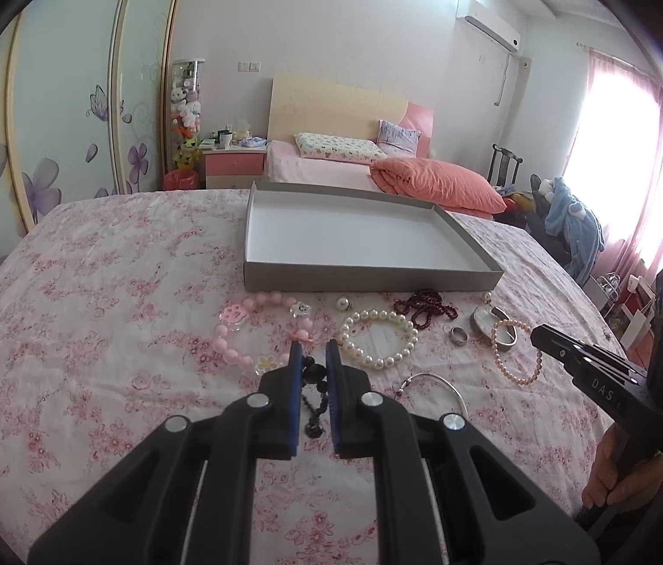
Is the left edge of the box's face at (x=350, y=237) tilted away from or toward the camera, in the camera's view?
toward
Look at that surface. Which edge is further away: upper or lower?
upper
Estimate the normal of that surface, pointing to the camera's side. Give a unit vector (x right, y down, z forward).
x=0.19, y=-0.74, z=-0.65
